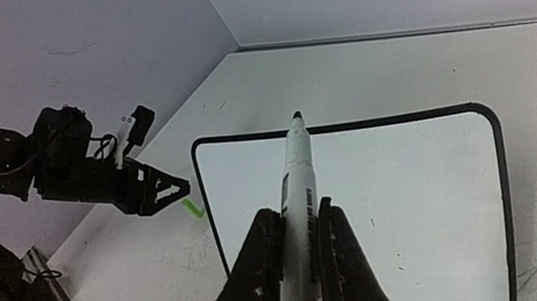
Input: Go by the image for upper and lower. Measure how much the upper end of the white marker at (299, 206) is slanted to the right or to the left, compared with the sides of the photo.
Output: 0°
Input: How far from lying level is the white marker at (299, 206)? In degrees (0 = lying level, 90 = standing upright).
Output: 11°
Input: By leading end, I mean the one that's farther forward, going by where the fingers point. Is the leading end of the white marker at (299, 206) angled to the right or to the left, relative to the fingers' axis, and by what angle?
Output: 0°
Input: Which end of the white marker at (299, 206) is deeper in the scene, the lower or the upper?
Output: the upper end
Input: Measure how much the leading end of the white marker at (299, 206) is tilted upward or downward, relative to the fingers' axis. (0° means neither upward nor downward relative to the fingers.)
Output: 12° downward
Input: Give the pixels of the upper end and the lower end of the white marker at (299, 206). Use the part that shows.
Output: (299, 112) and (298, 300)
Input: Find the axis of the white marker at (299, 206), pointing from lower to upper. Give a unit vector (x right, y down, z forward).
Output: x=0.07, y=-0.54, z=0.84
